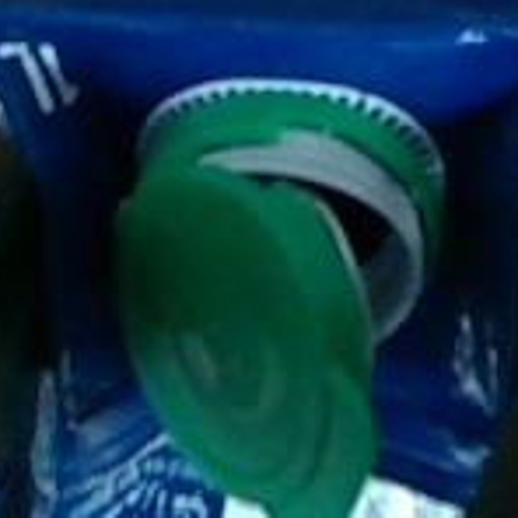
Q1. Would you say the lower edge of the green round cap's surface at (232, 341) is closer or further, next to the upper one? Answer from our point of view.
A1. further

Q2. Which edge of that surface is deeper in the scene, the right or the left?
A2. left

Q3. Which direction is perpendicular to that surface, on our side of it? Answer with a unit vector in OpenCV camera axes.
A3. (-0.56, 0.41, -0.72)

